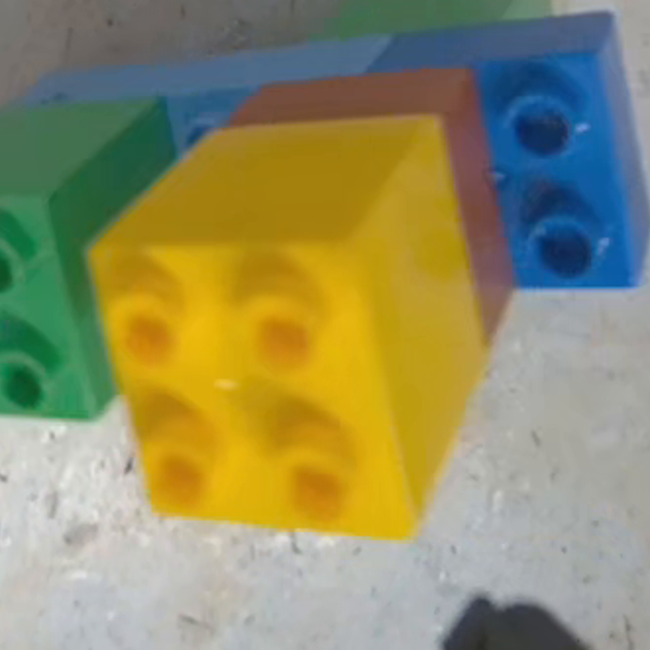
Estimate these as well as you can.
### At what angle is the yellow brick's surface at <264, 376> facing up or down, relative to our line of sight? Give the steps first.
Normal (right, down, forward): (-0.18, 0.48, -0.86)
Result: Down by 31 deg

